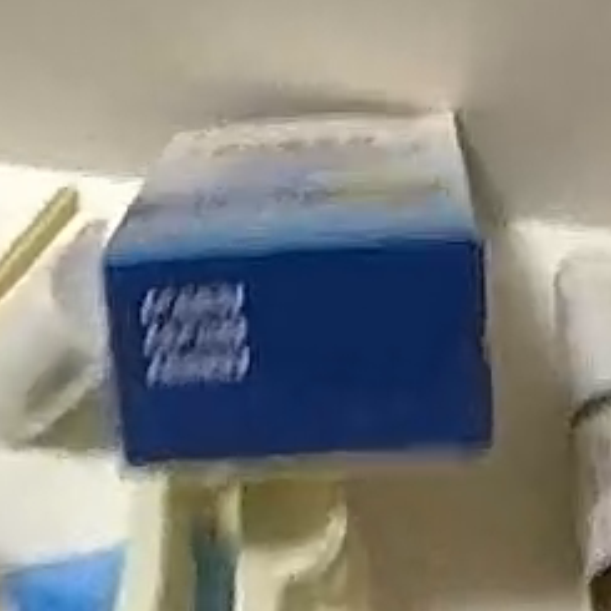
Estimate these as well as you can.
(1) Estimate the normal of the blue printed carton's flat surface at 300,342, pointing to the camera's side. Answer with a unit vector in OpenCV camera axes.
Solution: [-0.03, 0.28, -0.96]
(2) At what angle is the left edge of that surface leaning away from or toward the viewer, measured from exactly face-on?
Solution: 2 deg away from the viewer
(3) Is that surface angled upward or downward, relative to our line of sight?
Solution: Downward
